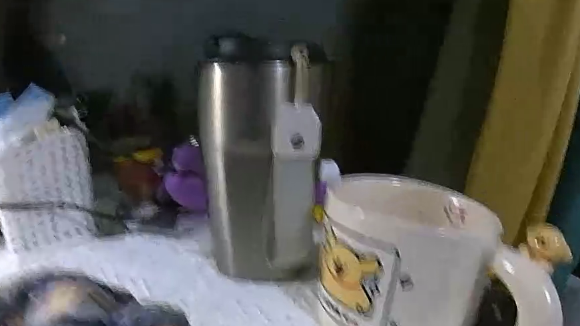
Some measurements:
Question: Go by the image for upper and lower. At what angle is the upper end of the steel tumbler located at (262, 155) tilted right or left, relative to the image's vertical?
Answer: 0 degrees

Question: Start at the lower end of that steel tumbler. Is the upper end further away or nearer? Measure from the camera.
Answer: nearer

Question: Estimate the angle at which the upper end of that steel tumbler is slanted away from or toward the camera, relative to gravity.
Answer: 2 degrees away

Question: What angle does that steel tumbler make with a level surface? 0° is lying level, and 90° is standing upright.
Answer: 88 degrees

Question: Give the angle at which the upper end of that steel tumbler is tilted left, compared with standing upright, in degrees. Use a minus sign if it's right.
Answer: 1

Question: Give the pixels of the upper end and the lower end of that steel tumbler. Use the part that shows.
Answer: (264, 31) and (263, 282)

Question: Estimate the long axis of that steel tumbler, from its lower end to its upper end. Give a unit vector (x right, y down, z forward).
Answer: (0.03, -0.99, -0.16)

